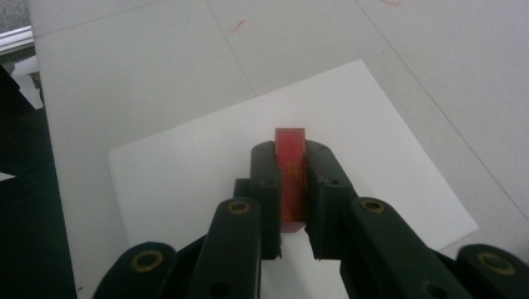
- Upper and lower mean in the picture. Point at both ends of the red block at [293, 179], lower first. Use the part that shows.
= [296, 232] and [289, 128]
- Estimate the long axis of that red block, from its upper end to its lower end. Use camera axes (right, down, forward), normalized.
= x=0.02, y=0.90, z=-0.44
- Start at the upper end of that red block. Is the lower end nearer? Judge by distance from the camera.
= yes
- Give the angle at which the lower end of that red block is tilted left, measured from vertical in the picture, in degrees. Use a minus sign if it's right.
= -4
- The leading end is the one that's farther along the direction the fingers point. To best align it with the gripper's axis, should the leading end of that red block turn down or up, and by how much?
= turn it down by 46 deg
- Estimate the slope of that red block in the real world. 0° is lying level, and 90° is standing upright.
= 4 deg
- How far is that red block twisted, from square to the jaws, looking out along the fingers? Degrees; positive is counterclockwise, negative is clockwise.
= 2
